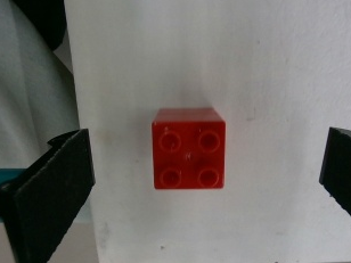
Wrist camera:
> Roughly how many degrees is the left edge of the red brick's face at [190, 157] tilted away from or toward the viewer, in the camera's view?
7 degrees toward the viewer
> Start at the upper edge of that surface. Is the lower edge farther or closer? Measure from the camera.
farther
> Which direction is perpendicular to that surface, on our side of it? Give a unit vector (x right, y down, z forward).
(0.05, 0.20, -0.98)
